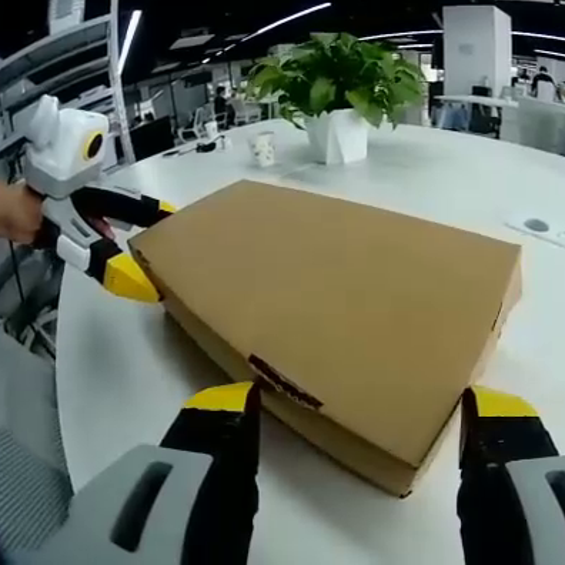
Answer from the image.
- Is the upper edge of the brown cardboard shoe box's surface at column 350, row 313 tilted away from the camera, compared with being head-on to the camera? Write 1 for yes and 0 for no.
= 1
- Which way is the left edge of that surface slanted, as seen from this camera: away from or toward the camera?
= away from the camera
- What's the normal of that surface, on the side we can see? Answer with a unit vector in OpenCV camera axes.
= [-0.23, -0.77, -0.59]
